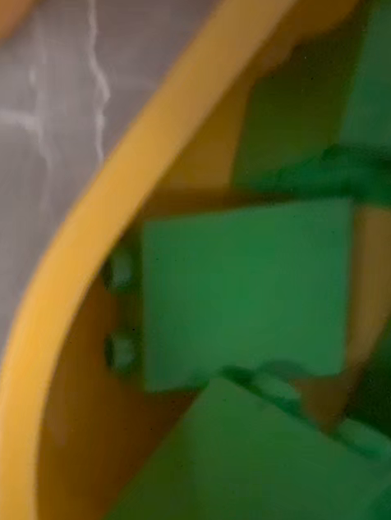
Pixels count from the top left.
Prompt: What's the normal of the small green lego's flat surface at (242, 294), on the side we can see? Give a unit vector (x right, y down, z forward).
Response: (0.43, -0.01, -0.90)

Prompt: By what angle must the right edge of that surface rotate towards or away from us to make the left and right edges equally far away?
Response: Turn it towards us by 29°.

